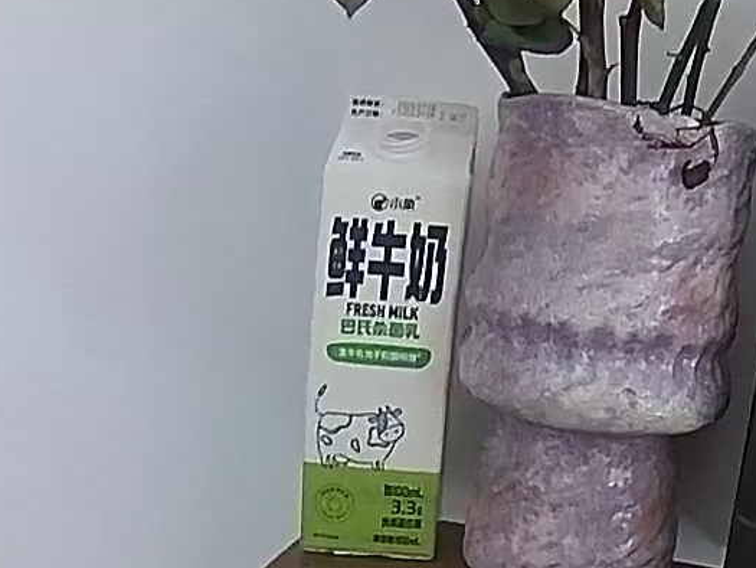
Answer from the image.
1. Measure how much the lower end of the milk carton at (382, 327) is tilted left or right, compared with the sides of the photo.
Left by 6°.
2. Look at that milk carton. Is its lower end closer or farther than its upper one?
Farther.
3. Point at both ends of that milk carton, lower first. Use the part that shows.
(363, 555) and (411, 100)
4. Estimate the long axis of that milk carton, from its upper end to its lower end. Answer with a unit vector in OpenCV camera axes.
(-0.09, 0.99, 0.13)
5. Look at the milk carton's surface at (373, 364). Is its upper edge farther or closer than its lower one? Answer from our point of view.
Closer.
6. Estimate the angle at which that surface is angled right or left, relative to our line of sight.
Left by 7°.
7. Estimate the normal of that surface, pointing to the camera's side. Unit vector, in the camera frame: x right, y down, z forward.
(-0.12, 0.12, -0.99)
